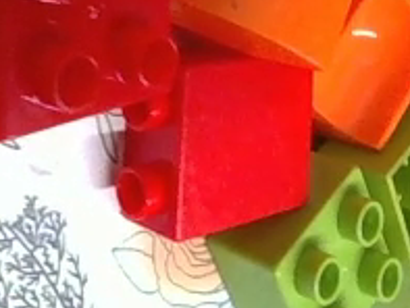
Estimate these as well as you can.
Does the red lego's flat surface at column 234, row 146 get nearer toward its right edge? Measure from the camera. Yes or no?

No.

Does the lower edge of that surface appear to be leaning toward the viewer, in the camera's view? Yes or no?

No.

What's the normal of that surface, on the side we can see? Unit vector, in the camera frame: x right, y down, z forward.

x=0.70, y=0.23, z=-0.67

